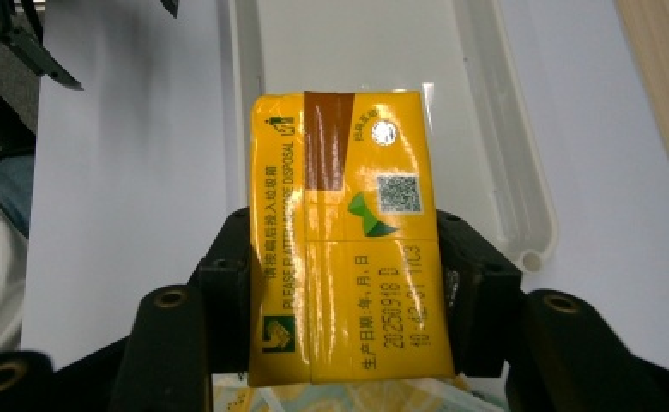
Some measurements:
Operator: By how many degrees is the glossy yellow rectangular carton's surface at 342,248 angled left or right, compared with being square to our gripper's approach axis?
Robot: Left by 3°.
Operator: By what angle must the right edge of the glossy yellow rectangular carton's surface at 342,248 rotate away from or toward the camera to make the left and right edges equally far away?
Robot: Turn it toward the camera by 3°.
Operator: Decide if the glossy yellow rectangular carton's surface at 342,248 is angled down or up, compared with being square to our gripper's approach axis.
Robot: Up.
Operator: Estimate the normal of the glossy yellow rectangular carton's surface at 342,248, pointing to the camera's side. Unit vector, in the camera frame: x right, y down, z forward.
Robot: [0.04, -0.22, -0.98]
